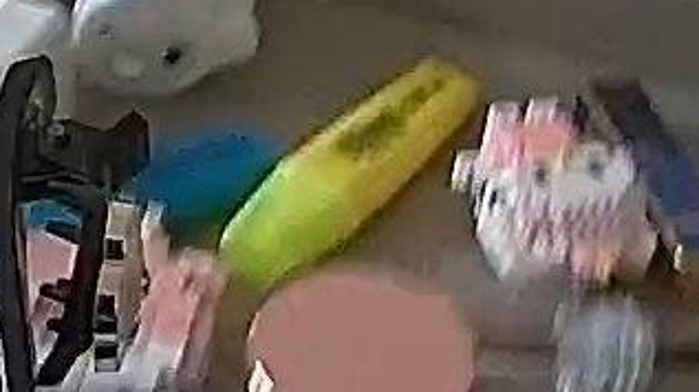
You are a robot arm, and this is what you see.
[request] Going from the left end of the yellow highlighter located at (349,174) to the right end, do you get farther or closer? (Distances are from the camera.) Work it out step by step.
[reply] Ends: right (467,71); left (229,275)
Axis, left to right (right, down, forward): (0.57, -0.49, 0.66)
Result: Farther
